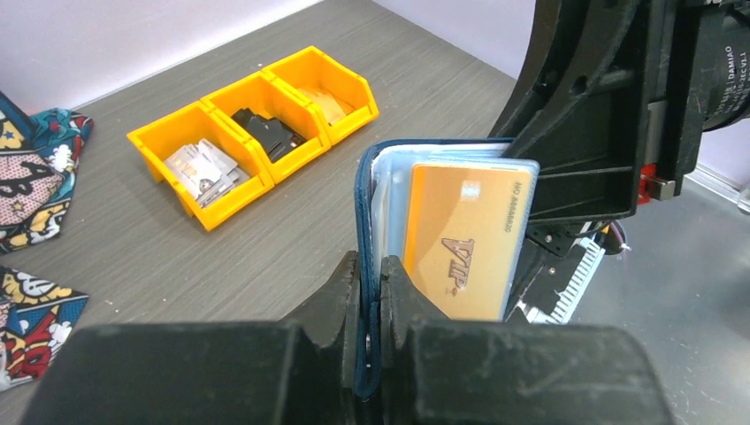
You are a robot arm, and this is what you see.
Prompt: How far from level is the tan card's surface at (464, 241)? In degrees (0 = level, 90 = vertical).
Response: 56°.

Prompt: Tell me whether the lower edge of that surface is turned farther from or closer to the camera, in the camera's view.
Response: Farther.

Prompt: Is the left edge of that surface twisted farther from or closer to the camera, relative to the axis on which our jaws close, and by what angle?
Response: 3° closer.

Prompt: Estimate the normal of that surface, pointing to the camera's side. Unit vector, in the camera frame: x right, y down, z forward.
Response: (0.05, 0.36, -0.93)

